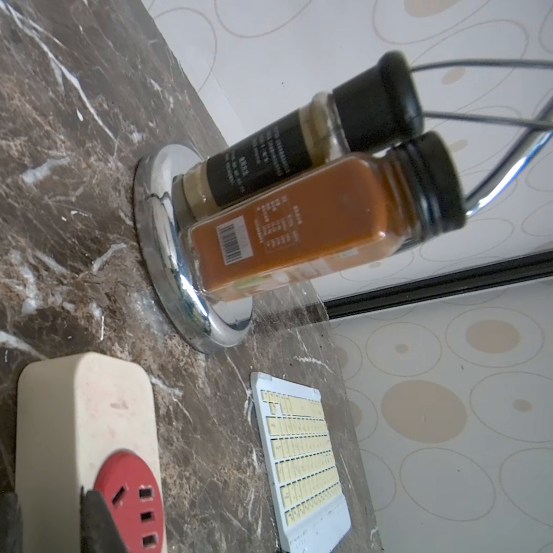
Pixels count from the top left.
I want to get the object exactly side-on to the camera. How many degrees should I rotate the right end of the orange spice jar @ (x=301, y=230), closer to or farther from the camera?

turn it 3 deg farther from the camera

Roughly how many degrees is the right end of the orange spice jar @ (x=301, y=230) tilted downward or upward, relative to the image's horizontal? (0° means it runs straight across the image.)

20 deg upward

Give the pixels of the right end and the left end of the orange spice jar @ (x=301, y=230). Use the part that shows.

(x=457, y=175) and (x=193, y=268)

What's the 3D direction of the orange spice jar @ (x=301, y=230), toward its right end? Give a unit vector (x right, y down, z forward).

(0.95, -0.29, -0.13)

